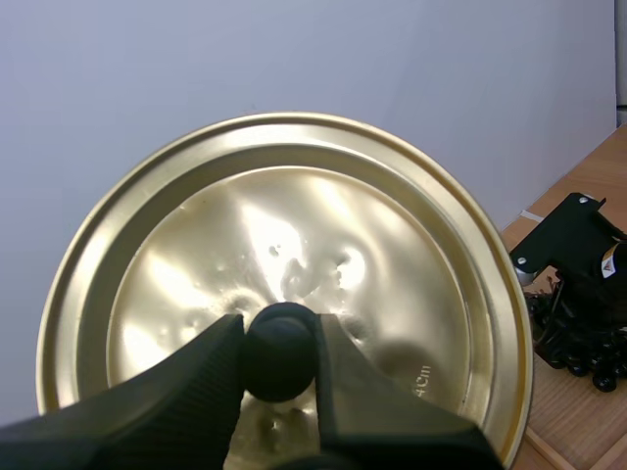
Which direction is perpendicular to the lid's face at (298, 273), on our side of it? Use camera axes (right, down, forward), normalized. (-0.06, -0.13, -0.99)
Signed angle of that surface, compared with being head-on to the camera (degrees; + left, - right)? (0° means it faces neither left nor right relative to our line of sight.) 6
